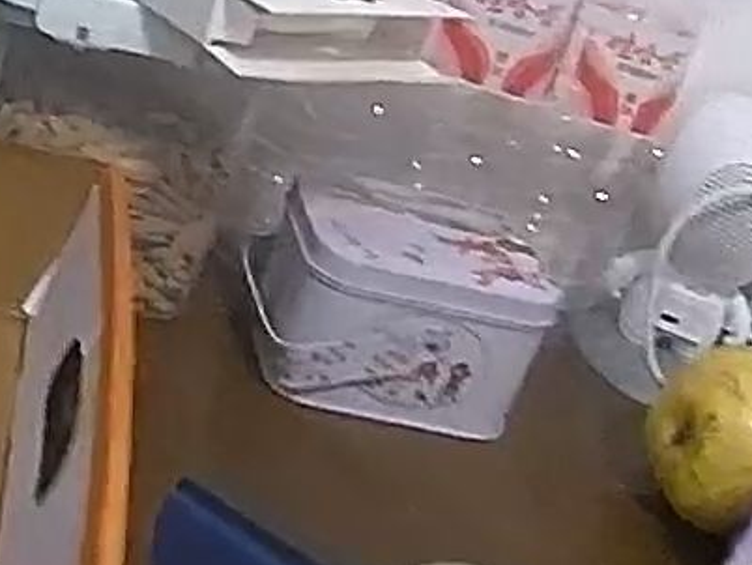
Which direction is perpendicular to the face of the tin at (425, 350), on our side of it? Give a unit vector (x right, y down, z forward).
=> x=0.26, y=0.44, z=-0.86
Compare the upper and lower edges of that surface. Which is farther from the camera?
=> The lower edge.
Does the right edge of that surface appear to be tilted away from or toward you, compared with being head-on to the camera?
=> Away from me.
